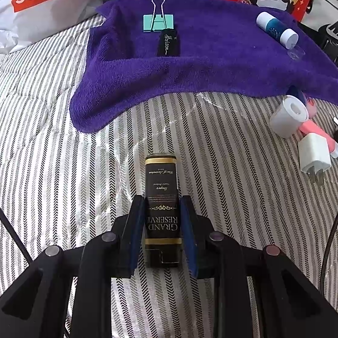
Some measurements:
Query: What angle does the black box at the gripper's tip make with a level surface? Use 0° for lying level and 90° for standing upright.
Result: 0°
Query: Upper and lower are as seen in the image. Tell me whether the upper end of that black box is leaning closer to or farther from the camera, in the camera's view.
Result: Farther
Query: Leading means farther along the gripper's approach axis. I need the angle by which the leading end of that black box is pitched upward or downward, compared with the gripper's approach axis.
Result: Up by 49°
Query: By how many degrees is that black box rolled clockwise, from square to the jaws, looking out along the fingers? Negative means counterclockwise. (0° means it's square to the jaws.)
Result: -3
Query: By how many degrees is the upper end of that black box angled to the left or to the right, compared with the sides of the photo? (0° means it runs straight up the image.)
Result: Left by 2°
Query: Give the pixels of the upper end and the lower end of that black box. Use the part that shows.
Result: column 159, row 154 and column 163, row 267
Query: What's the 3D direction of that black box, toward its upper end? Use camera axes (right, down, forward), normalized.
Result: [-0.05, -0.93, 0.35]
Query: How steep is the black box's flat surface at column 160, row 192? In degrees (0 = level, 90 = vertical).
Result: 4°
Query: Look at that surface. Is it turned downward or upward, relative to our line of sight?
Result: Up
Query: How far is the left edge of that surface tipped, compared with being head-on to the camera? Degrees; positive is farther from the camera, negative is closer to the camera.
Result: 3
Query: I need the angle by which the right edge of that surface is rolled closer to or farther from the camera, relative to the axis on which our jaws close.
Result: Closer by 3°
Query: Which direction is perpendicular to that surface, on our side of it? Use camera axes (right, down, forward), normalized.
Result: [-0.01, -0.40, -0.92]
